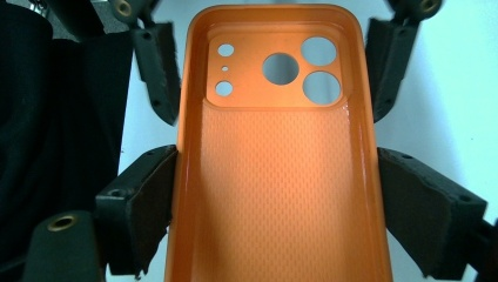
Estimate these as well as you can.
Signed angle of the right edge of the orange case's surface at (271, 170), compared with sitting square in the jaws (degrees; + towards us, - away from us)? 3
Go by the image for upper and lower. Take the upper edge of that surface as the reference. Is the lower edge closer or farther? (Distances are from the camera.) closer
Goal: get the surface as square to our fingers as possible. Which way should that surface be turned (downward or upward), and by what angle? turn it down by 33 degrees
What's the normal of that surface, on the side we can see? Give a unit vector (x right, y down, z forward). (-0.04, -0.26, -0.97)
